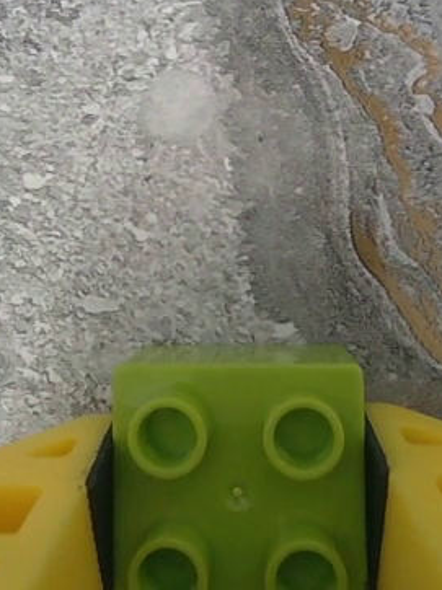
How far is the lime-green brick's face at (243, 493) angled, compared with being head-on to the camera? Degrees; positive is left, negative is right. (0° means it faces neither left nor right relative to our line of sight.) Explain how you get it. Normal (right, down, forward): x=-0.06, y=0.01, z=-1.00
Result: 1
